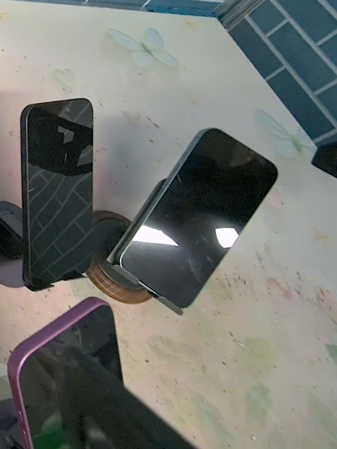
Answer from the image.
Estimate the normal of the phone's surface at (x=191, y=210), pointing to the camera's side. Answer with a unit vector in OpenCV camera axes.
(0.48, 0.22, -0.85)
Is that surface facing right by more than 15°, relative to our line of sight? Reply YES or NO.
YES
